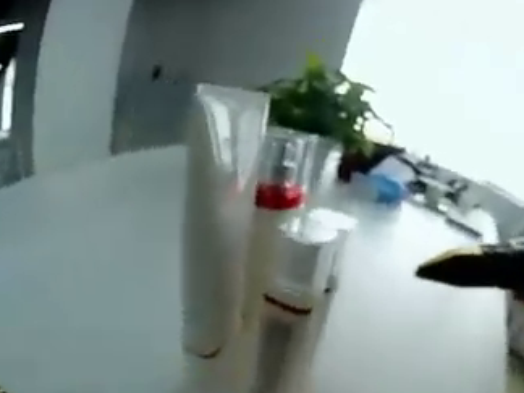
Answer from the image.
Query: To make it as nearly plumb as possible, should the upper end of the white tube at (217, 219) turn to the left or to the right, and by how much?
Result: Turn it 2 deg to the right.
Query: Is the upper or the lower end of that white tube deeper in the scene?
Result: The lower end.
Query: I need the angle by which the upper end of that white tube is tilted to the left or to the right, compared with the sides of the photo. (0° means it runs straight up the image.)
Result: 5 deg to the right.
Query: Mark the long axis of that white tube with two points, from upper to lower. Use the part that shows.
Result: (233, 86) and (210, 356)
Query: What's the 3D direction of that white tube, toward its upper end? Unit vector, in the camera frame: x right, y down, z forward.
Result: [0.12, -0.97, -0.22]
